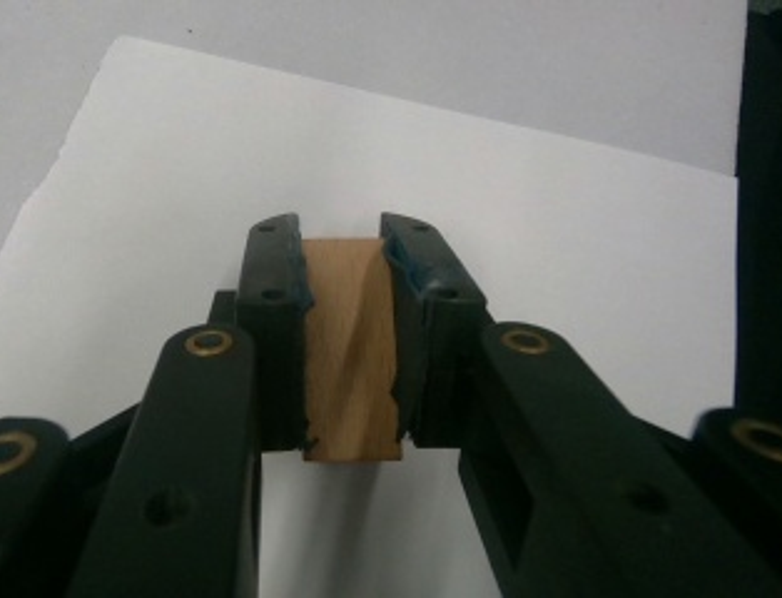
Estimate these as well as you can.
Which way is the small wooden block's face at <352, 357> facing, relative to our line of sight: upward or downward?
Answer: Up.
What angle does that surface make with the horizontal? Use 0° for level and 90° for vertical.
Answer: 1°.
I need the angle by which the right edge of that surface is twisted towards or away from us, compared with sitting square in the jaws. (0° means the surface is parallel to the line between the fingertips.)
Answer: 0°.
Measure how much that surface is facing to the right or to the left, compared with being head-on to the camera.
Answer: Right by 4°.
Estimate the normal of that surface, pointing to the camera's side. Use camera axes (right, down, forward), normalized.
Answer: (0.14, -0.25, -0.96)
